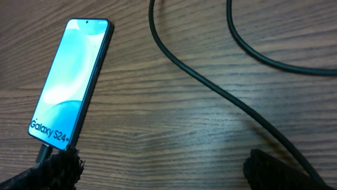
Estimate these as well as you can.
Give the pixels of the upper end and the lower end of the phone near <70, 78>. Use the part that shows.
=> <91, 12> and <48, 147>
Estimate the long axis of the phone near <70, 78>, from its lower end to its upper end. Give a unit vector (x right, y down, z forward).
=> (0.23, -0.96, 0.13)
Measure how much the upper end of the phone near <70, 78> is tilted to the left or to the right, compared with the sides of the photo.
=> 18 deg to the right
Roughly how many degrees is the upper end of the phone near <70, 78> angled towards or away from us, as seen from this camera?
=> 5 deg away from us
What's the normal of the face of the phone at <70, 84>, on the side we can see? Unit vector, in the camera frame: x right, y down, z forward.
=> (-0.34, -0.21, -0.92)
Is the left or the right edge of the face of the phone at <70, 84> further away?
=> the left edge
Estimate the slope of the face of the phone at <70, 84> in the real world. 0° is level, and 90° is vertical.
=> 1 deg
